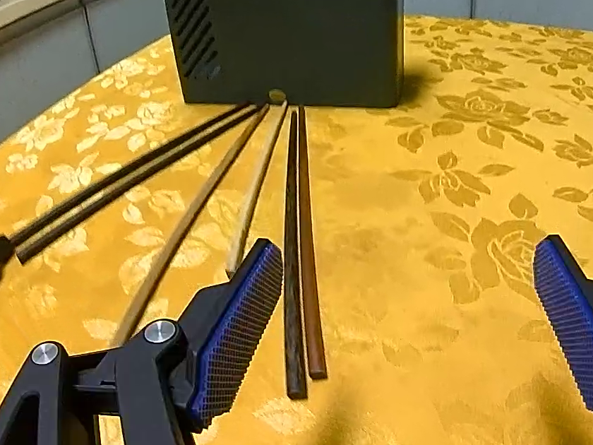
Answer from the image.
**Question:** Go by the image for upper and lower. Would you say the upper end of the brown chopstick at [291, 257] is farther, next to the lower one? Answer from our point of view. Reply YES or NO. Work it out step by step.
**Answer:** Ends: upper [294, 113]; lower [297, 399]
Axis, lower to upper (right, down, forward): [0.00, -0.64, 0.77]
Result: YES

